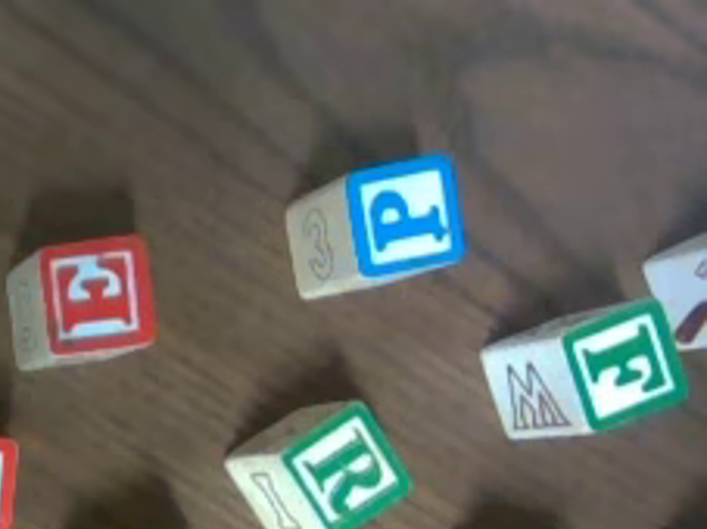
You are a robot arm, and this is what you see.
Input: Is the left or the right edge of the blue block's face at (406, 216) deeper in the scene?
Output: Right
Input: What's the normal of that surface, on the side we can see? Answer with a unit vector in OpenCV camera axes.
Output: (0.52, -0.18, -0.83)
